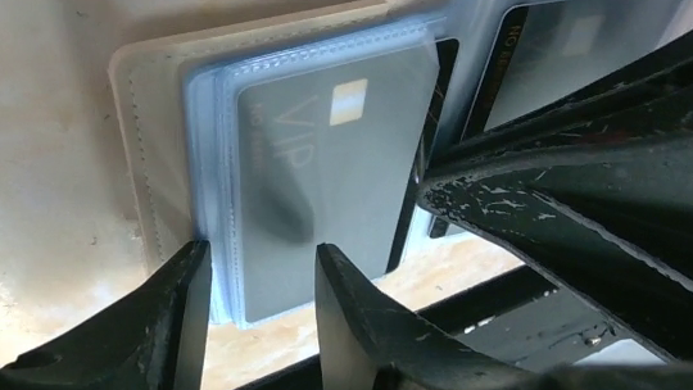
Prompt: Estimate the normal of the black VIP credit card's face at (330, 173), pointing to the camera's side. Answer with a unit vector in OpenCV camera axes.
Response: (0.44, 0.65, -0.62)

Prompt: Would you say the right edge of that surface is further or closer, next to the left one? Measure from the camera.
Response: Further

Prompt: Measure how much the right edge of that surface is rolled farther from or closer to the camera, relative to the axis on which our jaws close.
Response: 20 degrees farther from the camera

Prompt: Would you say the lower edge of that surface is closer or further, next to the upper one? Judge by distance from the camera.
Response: Further

